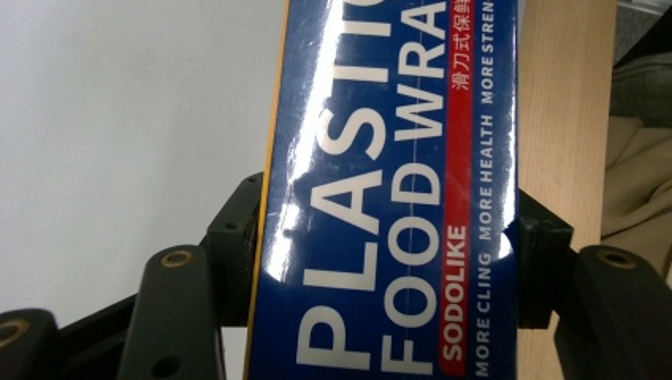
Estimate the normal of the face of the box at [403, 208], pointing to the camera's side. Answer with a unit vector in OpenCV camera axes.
x=-0.08, y=-0.18, z=-0.98
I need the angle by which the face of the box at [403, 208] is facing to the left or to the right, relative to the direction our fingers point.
to the left by 5°
